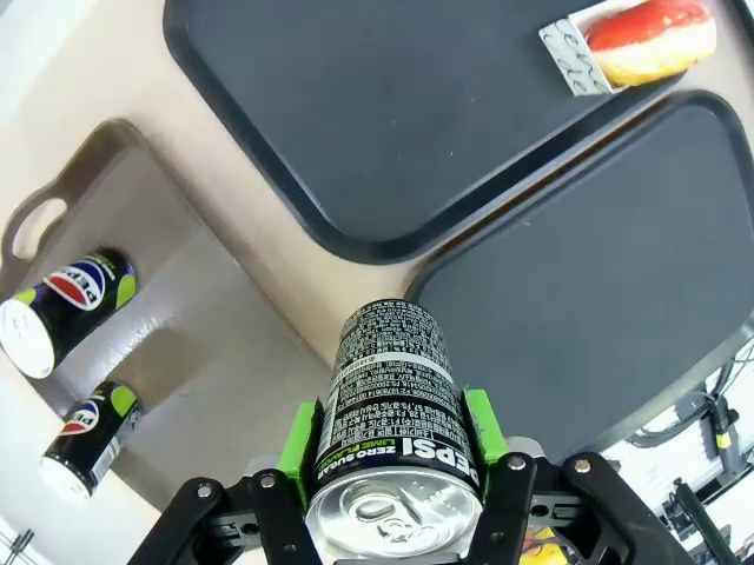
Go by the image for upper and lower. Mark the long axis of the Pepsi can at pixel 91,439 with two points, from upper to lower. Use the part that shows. 127,386 and 58,493
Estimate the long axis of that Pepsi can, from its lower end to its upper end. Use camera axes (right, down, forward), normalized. x=0.01, y=-0.43, z=0.90
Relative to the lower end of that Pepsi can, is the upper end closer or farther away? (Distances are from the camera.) Farther away.
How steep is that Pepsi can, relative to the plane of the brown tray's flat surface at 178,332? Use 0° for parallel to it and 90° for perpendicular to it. 86°.
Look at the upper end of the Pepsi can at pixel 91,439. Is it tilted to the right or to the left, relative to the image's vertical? Right.
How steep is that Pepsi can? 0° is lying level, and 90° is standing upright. 86°.
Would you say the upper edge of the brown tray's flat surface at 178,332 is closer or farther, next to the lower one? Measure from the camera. Closer.
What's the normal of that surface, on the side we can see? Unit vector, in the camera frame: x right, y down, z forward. x=0.00, y=0.36, z=-0.93
